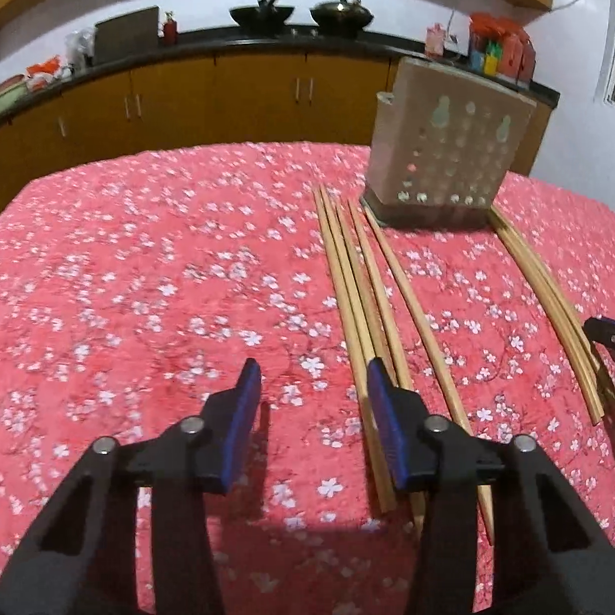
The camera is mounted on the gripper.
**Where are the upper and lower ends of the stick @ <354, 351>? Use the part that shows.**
<316, 189> and <386, 512>

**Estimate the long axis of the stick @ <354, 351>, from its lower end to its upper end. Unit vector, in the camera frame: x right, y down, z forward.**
x=-0.10, y=-0.77, z=0.62

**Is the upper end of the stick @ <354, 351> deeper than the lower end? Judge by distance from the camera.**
Yes

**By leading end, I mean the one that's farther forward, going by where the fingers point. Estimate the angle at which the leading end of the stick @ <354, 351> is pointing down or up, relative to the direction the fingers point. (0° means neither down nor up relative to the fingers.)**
33° up

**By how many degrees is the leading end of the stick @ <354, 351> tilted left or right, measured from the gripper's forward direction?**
8° left

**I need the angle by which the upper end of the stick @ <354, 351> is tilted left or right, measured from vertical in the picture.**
12° left

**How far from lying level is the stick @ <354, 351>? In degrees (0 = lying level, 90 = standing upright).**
0°

